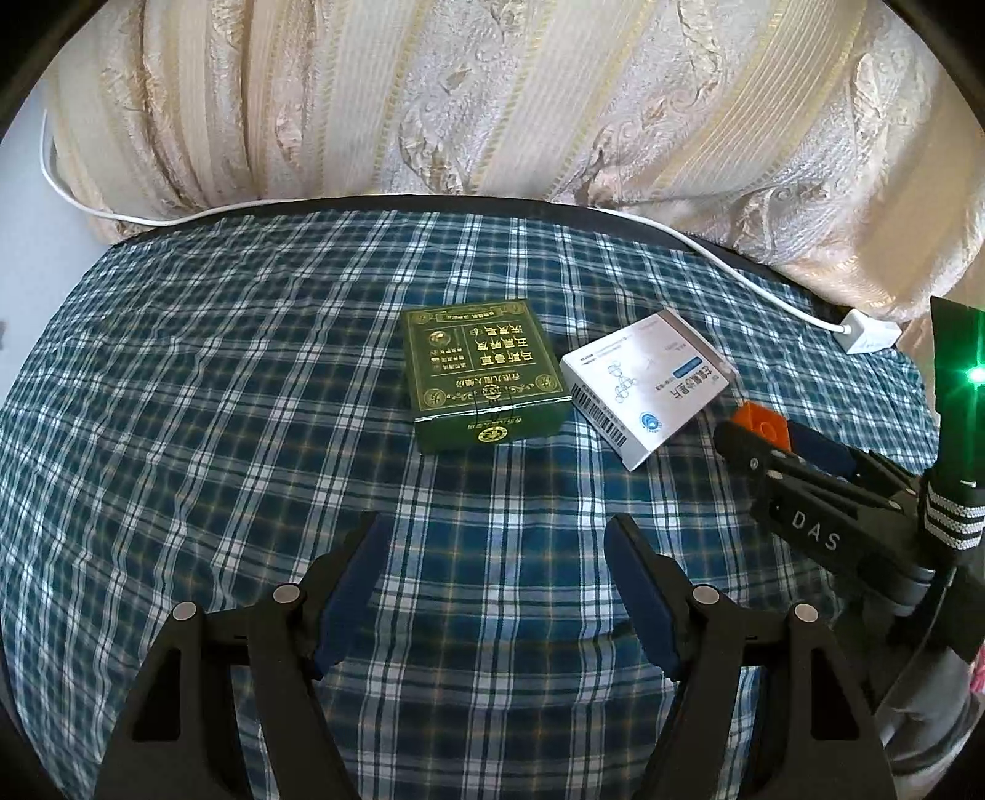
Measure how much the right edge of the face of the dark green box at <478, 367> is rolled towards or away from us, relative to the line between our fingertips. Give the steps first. Normal (right, down, forward): x=0.09, y=-0.58, z=-0.81
Line between the fingertips: x=1.00, y=0.01, z=0.01
Result: away by 4 deg
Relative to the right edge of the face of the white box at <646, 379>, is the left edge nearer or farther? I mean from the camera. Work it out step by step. Normal (right, down, forward): x=0.11, y=-0.59, z=-0.80
Result: nearer
